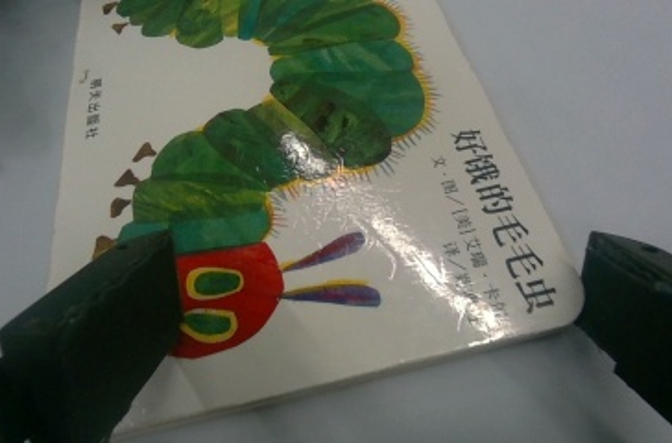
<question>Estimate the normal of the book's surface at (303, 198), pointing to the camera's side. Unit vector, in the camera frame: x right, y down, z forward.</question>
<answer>[-0.09, -0.41, -0.91]</answer>
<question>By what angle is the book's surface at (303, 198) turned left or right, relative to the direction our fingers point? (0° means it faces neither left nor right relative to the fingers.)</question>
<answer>7° left</answer>
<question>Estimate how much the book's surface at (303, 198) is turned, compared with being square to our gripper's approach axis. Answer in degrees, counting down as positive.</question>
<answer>-42</answer>
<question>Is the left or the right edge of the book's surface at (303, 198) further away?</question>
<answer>the left edge</answer>
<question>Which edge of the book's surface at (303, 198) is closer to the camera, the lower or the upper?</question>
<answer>the lower edge</answer>
